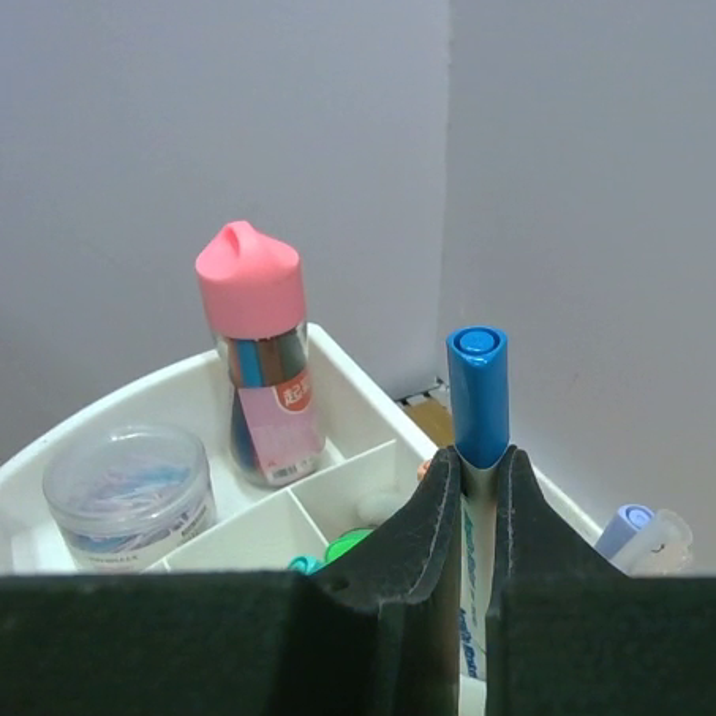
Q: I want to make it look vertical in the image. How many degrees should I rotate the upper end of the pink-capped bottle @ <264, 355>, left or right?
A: Turn it 8° right.
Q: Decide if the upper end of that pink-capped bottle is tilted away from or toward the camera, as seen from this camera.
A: Toward.
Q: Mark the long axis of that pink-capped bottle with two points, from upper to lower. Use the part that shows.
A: <244, 221> and <283, 485>
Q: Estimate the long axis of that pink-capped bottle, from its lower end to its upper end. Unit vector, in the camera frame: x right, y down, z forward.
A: x=-0.05, y=-0.87, z=-0.50
